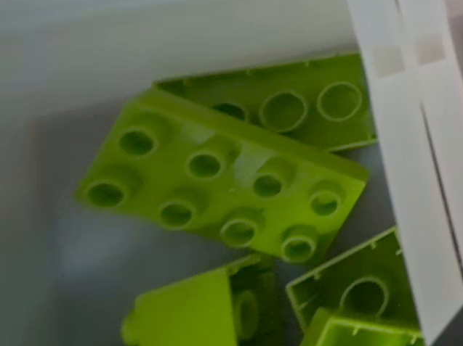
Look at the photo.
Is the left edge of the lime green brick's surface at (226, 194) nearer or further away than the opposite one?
further away
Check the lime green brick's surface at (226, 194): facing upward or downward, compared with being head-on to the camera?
down
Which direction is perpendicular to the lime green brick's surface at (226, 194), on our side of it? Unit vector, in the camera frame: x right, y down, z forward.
[-0.30, 0.37, -0.88]
